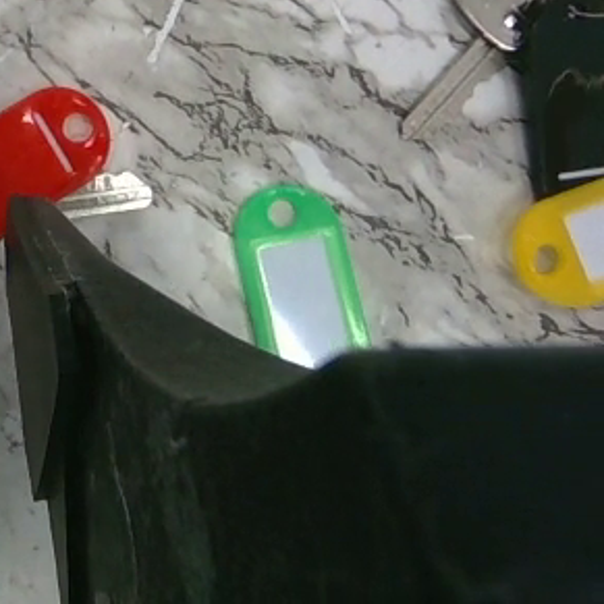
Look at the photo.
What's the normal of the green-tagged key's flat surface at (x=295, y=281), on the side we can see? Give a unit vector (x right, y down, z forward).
x=0.33, y=0.10, z=-0.94

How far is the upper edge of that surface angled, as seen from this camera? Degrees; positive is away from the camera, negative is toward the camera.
-5

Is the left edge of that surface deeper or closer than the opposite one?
Closer.

